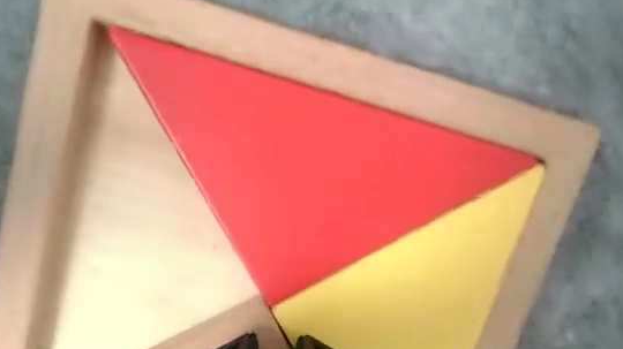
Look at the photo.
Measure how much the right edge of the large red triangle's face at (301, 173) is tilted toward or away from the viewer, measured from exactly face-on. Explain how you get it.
Normal (right, down, forward): x=0.04, y=0.08, z=-1.00
Result: 1 degree away.
